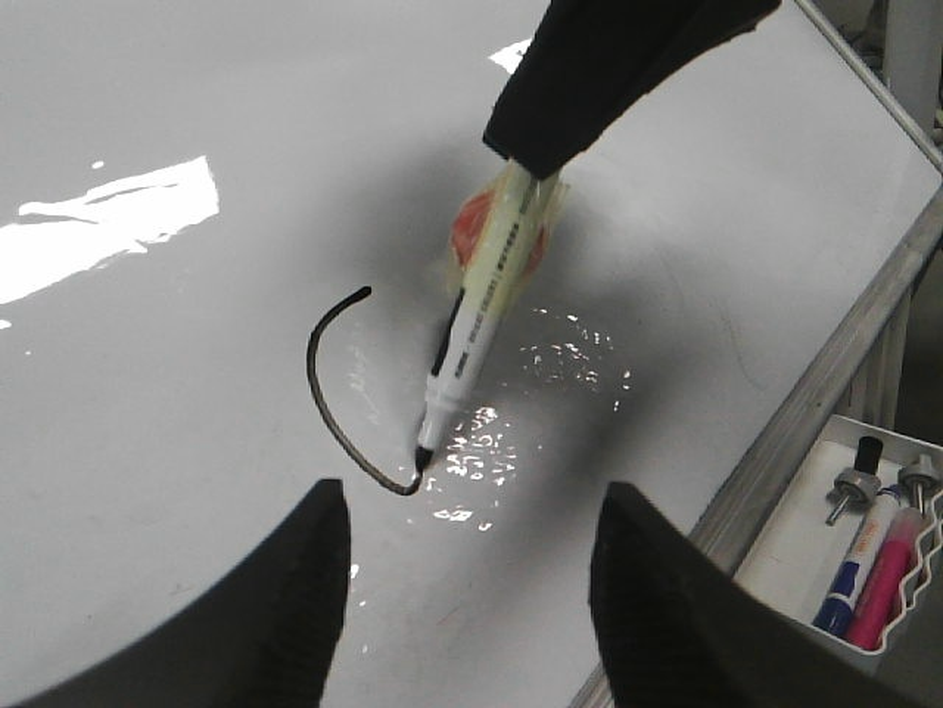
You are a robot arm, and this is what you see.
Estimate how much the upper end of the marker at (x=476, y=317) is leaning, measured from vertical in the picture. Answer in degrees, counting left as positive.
-21
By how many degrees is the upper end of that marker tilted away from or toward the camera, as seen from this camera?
14 deg toward the camera
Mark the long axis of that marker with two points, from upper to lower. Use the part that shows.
(x=535, y=163) and (x=417, y=469)
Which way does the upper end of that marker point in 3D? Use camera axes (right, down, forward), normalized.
[0.35, -0.89, -0.29]
